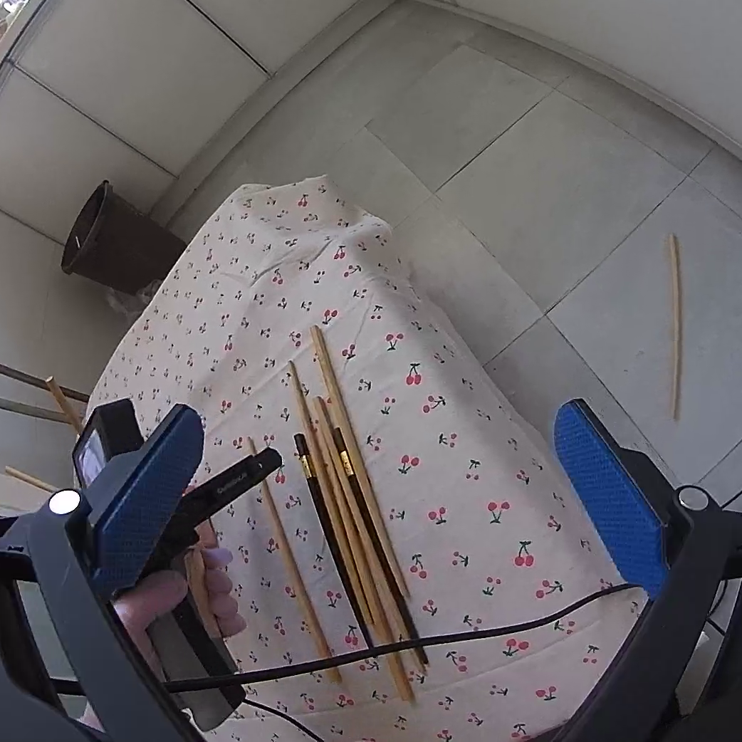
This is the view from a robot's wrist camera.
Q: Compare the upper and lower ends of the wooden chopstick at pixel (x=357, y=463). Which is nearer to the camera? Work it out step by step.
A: Ends: lower (x=407, y=597); upper (x=313, y=325)
Axis, upper to lower (right, down, forward): x=0.31, y=0.84, z=-0.44
Result: The lower end.
